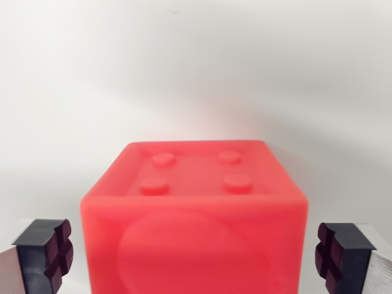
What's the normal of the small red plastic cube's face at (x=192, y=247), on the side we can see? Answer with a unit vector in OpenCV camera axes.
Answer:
(0.01, 0.29, -0.96)
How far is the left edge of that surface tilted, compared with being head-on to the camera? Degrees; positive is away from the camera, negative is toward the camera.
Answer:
0
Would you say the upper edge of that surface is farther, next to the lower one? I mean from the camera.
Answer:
No
